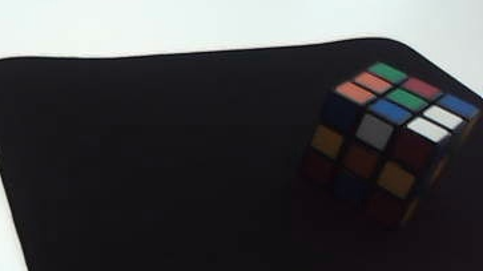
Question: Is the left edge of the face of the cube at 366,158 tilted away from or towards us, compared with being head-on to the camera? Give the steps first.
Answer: Normal (right, down, forward): (-0.55, 0.35, -0.76)
Result: away

